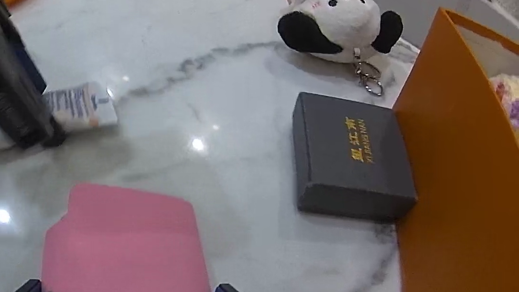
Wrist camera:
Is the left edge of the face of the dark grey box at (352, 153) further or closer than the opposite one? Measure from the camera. closer
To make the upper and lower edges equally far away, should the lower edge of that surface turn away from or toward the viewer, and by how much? turn it away from the viewer by 40 deg
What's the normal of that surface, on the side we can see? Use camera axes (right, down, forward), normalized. x=0.17, y=-0.61, z=-0.77
